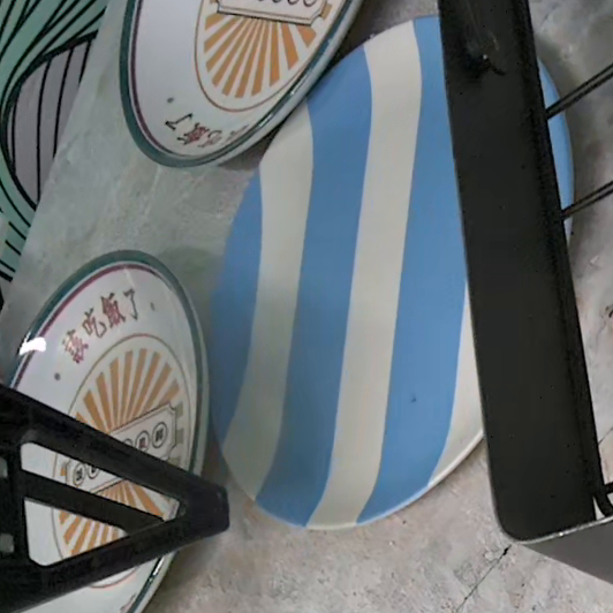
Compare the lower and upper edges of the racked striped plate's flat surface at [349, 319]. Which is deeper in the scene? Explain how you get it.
Normal (right, down, forward): x=-0.74, y=-0.40, z=-0.53
Result: The upper edge
